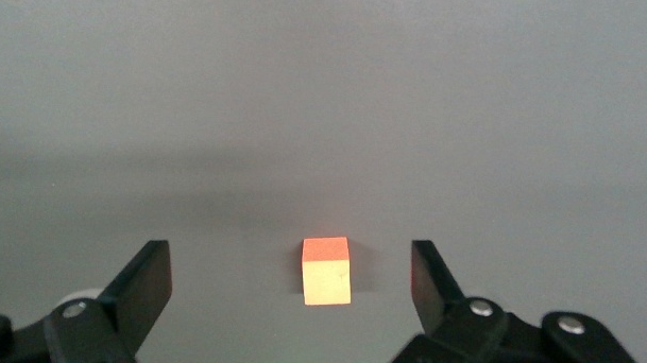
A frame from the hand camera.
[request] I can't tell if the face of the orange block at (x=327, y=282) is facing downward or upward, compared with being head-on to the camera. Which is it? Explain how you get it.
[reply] Normal (right, down, forward): (-0.02, 0.30, -0.95)
Result: down
